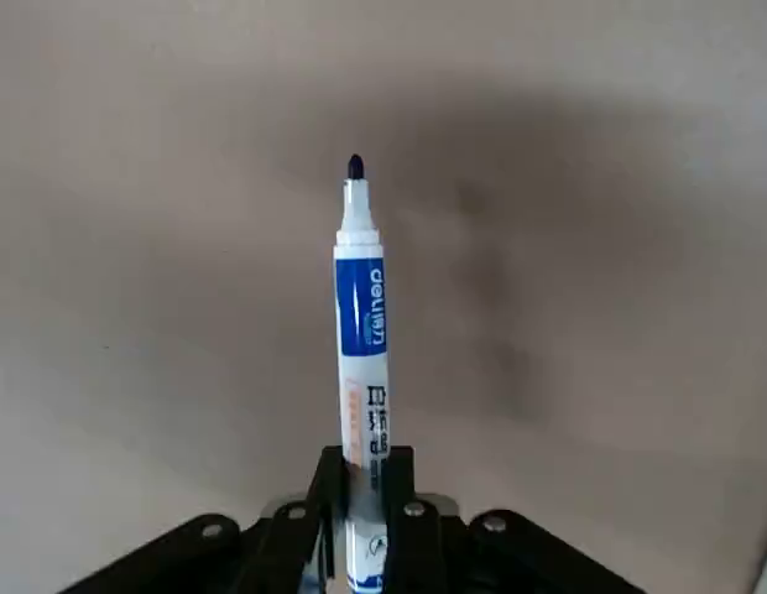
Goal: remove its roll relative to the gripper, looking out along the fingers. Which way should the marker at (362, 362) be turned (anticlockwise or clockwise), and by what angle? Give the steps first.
Ends: upper (356, 155); lower (368, 593)
Axis, lower to upper (right, down, forward): (-0.02, -1.00, -0.04)
Fingers: (0.03, -0.11, 0.99)
Result: turn it clockwise by 1 degree
